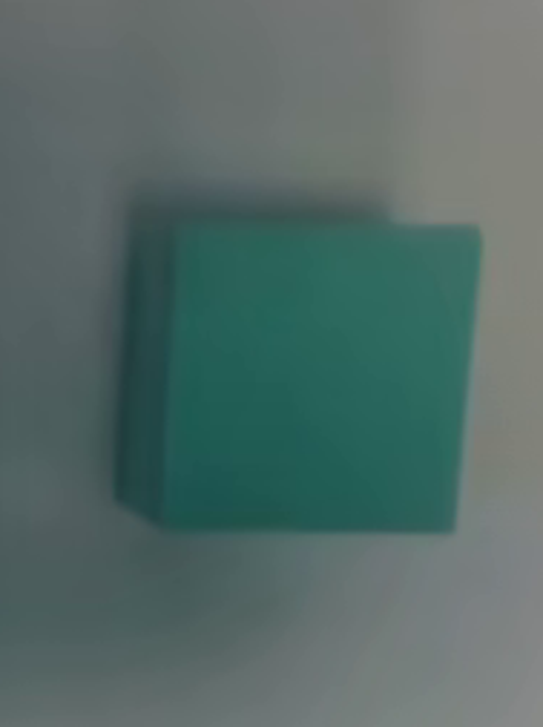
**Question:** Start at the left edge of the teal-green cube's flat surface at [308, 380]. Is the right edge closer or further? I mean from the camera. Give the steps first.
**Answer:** Normal (right, down, forward): x=0.18, y=-0.17, z=-0.97
Result: further

